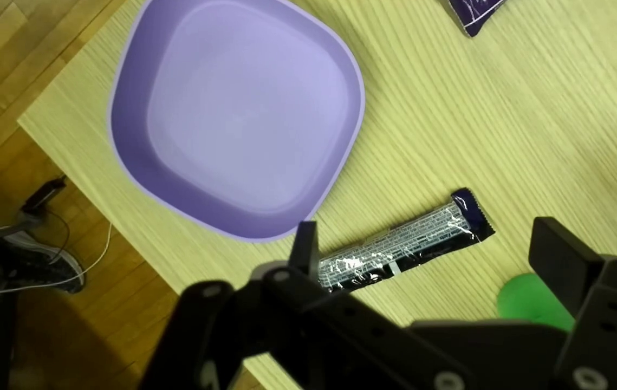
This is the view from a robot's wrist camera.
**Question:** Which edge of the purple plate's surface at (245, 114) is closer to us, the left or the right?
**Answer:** The right edge.

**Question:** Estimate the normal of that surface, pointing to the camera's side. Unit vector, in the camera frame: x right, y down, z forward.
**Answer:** [-0.19, 0.26, -0.95]

